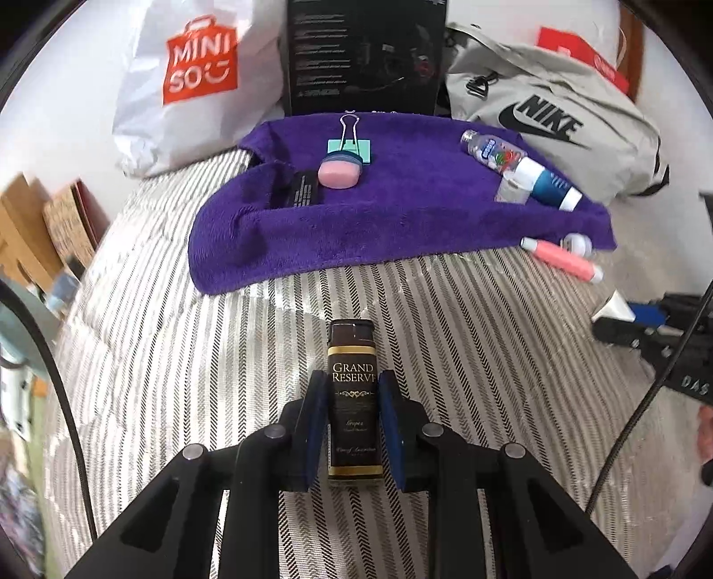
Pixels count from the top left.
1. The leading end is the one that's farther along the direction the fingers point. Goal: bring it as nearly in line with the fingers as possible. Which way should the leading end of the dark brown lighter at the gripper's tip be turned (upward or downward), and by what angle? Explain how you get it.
Ends: upper 350,319; lower 354,480
Axis, lower to upper (right, down, forward): (-0.03, -0.81, 0.59)
Fingers: (-0.02, -0.20, 0.98)
Result: Turn it downward by 42 degrees
